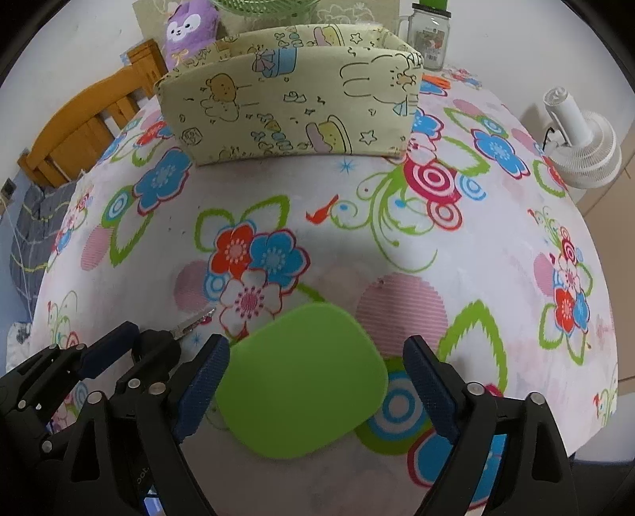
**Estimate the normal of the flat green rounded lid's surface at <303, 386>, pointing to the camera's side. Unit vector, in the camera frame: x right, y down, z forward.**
(-0.05, -0.45, -0.89)

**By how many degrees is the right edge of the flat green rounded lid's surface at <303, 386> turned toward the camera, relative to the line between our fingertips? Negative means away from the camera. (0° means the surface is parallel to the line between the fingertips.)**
4

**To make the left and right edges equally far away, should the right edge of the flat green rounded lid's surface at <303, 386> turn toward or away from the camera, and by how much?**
Turn it away from the camera by 6°

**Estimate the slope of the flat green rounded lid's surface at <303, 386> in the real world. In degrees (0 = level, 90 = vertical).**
1°

